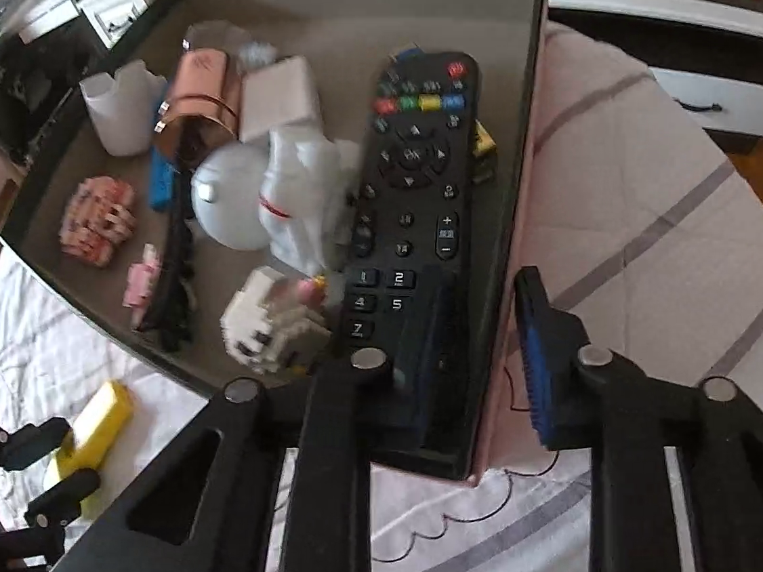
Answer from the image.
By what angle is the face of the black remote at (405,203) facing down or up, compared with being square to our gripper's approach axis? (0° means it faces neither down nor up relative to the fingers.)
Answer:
43 degrees up.
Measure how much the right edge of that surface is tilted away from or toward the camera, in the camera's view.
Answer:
19 degrees toward the camera.
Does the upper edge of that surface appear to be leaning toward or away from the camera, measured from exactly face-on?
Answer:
Away from the camera.
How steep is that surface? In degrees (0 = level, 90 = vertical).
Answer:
7 degrees.
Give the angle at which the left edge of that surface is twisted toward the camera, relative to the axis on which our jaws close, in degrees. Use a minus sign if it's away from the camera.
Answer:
-8
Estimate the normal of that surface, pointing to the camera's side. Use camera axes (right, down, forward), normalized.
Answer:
[-0.35, -0.22, -0.91]
